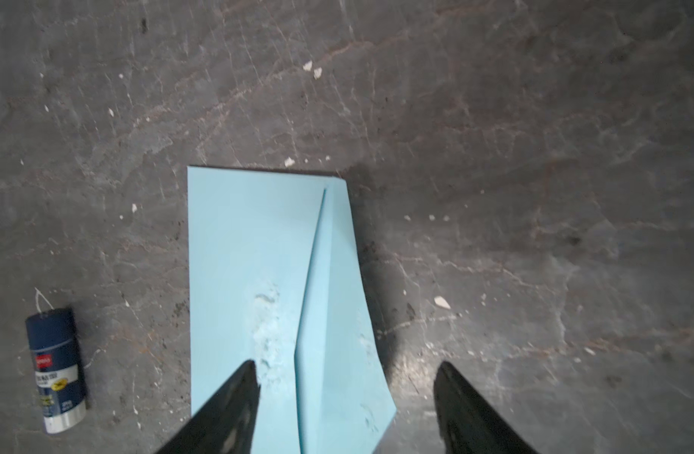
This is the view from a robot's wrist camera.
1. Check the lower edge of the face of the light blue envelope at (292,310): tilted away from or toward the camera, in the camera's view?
Away
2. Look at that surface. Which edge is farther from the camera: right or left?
Left
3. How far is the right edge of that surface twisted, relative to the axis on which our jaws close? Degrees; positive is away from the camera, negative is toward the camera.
-16
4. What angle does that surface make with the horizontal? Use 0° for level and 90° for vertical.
2°
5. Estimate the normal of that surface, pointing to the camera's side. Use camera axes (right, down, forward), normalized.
[-0.27, 0.10, -0.96]
